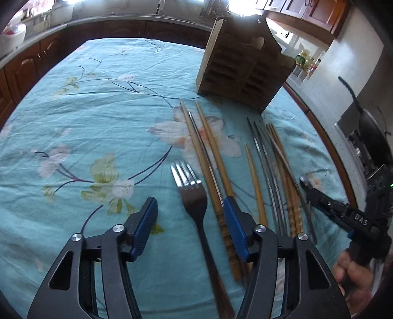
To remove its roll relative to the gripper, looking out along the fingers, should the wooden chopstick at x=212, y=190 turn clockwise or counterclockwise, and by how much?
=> turn it 20 deg clockwise
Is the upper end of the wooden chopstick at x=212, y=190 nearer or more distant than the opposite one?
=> more distant
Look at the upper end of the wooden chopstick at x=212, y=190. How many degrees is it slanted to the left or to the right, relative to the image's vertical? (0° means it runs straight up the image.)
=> 18 deg to the left
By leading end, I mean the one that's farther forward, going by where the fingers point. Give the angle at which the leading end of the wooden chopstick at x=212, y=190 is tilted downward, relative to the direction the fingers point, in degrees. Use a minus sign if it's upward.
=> -44
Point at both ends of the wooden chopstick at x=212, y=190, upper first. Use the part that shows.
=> x=181, y=101 and x=239, y=279
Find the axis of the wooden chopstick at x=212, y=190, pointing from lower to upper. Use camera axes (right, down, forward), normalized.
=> (-0.27, -0.83, 0.49)
